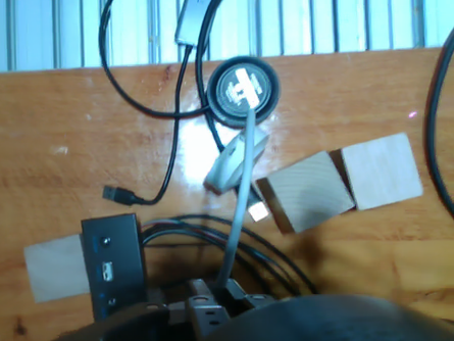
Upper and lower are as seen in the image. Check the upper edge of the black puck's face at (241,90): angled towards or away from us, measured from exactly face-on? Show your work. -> Normal (right, down, forward): [0.08, -0.10, -0.99]
Result: Away from us.
